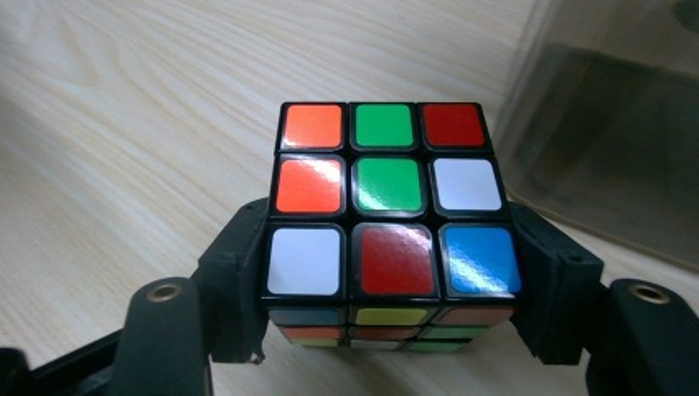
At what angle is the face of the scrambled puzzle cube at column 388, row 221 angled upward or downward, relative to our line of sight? 25° up
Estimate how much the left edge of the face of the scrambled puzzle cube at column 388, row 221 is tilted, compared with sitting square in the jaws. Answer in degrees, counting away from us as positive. -1
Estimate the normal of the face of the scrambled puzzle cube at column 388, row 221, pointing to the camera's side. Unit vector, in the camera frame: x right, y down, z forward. [0.02, -0.47, -0.88]
